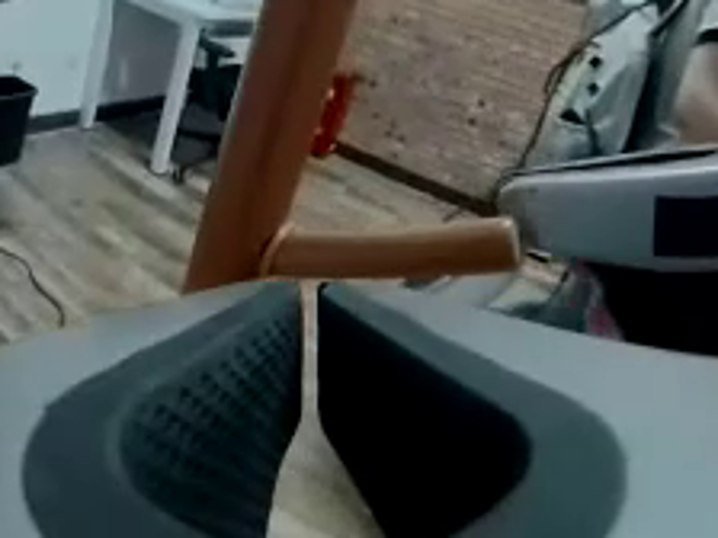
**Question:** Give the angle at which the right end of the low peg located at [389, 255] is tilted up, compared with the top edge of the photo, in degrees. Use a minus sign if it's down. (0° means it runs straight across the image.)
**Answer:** 2

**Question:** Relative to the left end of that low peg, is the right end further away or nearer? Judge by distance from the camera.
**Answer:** nearer

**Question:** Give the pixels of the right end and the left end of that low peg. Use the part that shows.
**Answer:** [520, 245] and [261, 257]

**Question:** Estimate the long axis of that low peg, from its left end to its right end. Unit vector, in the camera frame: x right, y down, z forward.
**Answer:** [0.94, -0.02, -0.33]

